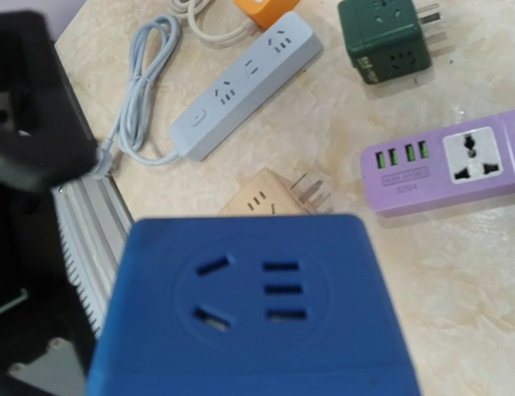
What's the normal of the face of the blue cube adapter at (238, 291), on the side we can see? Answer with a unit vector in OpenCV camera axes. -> x=0.03, y=-0.79, z=-0.61
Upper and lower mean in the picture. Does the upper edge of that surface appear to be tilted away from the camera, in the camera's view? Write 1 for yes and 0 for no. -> 1
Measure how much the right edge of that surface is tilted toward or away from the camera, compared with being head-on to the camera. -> 0 degrees
